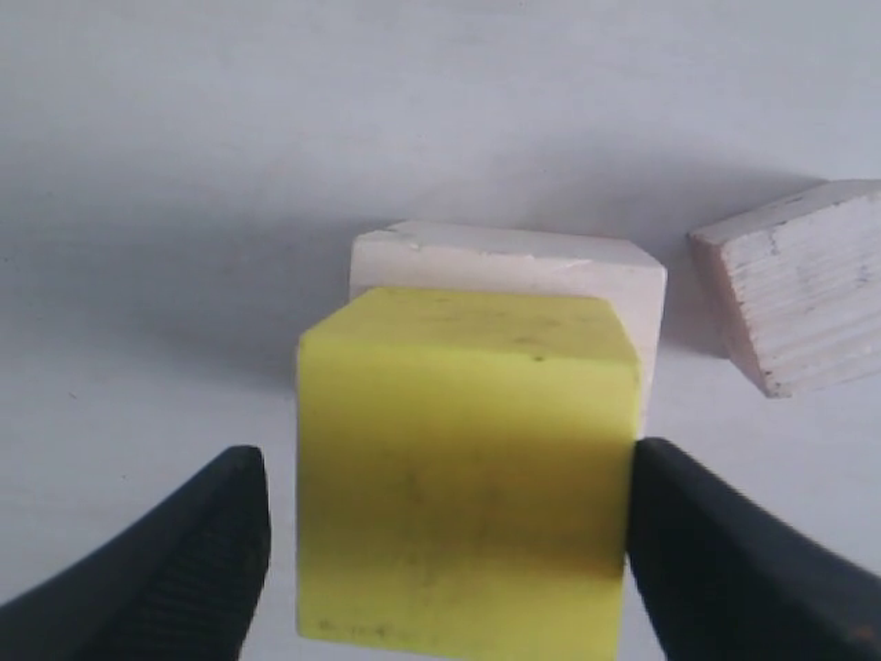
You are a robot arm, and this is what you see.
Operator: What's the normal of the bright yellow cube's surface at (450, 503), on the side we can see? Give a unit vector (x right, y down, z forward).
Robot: x=-0.16, y=0.18, z=-0.97
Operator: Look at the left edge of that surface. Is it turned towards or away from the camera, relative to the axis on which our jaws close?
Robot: away
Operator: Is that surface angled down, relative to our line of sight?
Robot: yes
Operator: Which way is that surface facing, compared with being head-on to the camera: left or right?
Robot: left
